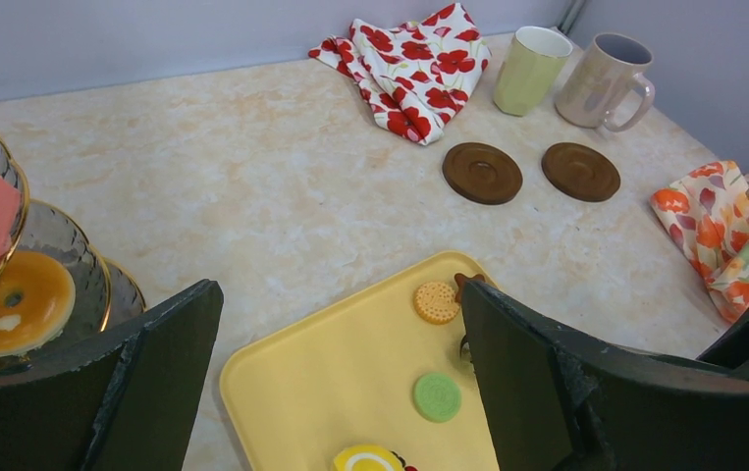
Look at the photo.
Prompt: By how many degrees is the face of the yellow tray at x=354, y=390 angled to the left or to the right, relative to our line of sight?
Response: 8 deg to the right.

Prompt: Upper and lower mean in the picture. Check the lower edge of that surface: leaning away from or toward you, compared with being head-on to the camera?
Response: Toward me.

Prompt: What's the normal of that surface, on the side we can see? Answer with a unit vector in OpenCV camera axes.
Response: (0.17, -0.58, -0.79)

